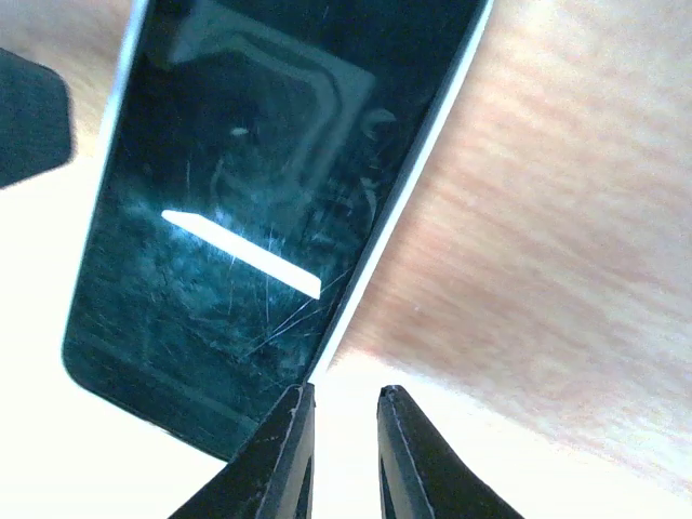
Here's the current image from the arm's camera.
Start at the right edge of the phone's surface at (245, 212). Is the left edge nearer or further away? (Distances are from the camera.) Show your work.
Normal (right, down, forward): x=-0.13, y=0.23, z=-0.96
Result: Further away.
